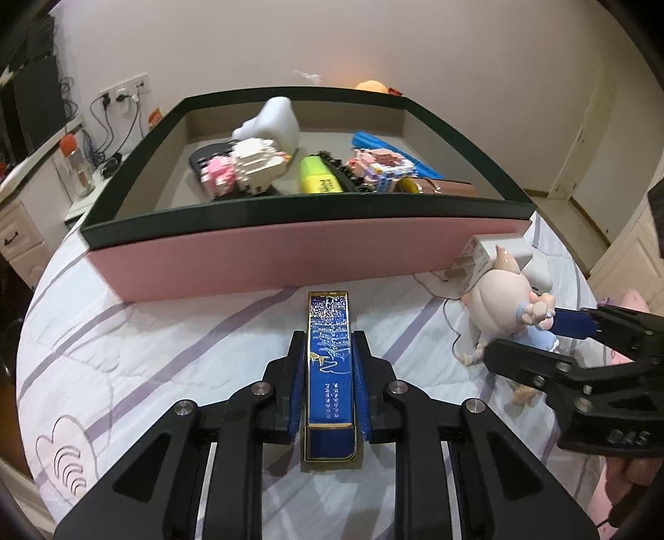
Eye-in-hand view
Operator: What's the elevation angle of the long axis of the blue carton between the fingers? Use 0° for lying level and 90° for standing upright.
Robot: 3°
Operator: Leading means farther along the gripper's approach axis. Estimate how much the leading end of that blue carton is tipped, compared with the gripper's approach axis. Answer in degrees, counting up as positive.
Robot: 41
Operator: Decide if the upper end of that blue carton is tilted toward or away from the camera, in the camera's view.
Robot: away
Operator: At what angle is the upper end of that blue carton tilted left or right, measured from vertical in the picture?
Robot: left by 2°
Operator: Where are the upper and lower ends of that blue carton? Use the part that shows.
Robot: (x=326, y=291) and (x=332, y=460)
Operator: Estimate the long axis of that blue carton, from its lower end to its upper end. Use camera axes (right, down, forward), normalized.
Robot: x=-0.04, y=-0.83, z=0.56
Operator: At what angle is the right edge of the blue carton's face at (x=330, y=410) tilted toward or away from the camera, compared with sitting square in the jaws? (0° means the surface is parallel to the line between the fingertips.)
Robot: 0°
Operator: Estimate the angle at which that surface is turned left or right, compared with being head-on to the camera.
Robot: right by 1°
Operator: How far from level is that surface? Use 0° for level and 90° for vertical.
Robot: 9°
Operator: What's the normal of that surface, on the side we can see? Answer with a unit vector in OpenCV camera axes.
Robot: x=0.03, y=-0.51, z=-0.86
